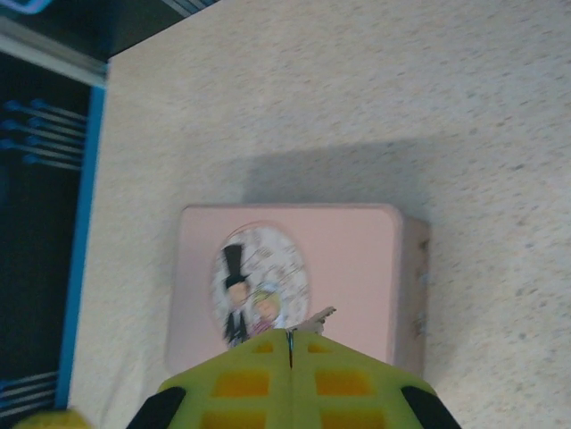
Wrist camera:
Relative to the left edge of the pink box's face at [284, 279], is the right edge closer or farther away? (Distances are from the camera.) closer
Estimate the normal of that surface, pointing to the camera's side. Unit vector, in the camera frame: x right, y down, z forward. [-0.60, -0.12, -0.79]
